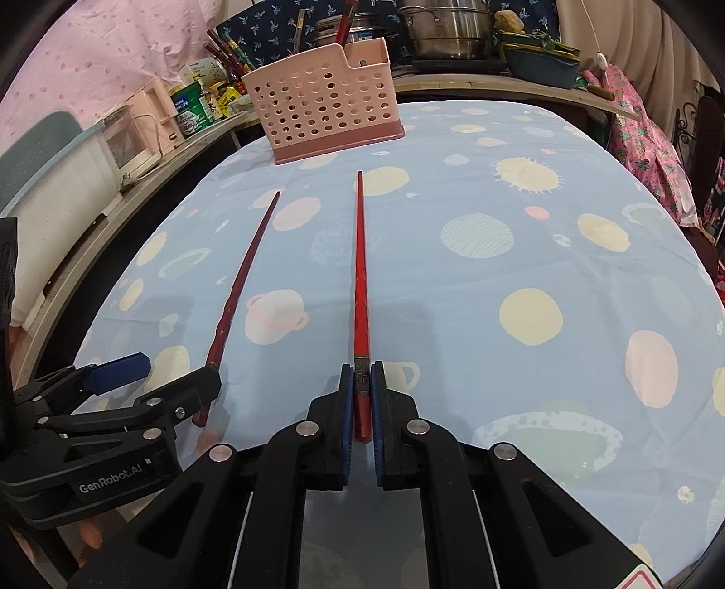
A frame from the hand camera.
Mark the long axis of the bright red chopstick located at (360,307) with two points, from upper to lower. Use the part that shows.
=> (359,171) and (362,442)
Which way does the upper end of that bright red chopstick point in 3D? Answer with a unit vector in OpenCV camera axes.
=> (-0.01, -0.75, 0.67)
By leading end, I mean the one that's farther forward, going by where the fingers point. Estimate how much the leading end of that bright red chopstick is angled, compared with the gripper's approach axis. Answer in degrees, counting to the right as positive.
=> -1
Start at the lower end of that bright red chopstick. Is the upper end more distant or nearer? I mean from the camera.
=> more distant
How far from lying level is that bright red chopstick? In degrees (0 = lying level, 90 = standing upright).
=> 1°
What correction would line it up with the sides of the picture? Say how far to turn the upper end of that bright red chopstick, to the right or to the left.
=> turn it right by 1°
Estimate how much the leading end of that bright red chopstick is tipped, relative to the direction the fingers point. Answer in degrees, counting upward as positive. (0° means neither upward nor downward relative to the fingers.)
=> 35
